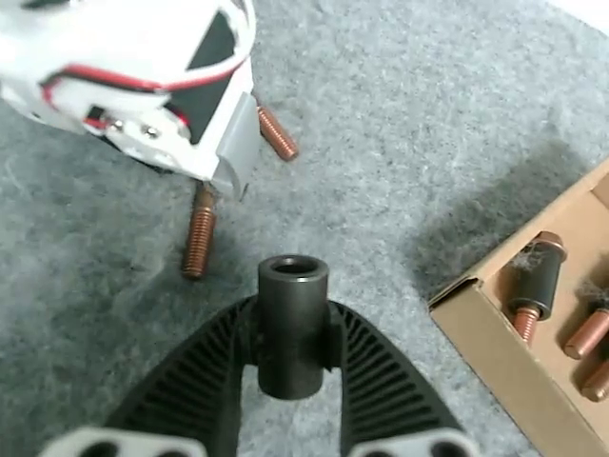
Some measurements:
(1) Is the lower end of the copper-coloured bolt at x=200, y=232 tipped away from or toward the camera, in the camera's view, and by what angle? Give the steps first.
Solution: Ends: lower x=192, y=279; upper x=207, y=185
Axis, upper to lower (right, down, forward): (-0.04, 0.90, -0.43)
Result: Toward by 24°
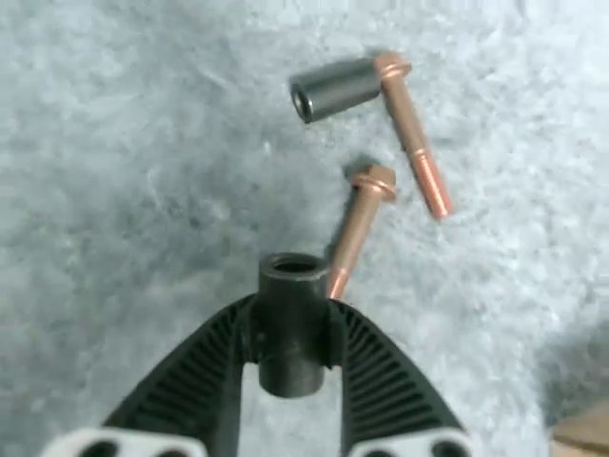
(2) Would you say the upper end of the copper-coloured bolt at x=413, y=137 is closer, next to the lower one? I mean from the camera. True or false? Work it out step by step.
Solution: Ends: upper x=381, y=53; lower x=443, y=217
Axis, lower to upper (right, down, forward): (-0.33, -0.94, 0.10)
Result: False
